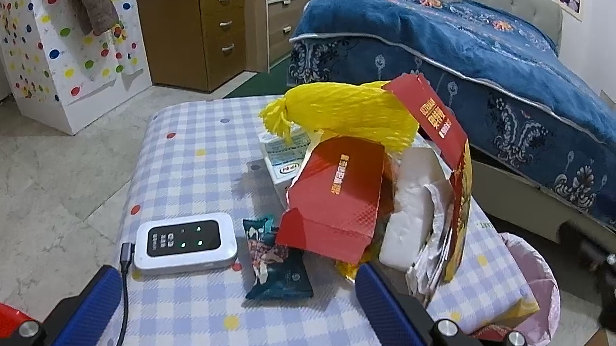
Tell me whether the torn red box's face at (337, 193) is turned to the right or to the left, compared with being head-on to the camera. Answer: Right
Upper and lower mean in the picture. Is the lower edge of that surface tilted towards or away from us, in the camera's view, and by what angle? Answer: Towards by 41 deg
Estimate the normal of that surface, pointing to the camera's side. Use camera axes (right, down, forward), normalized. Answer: [0.11, -0.70, -0.71]
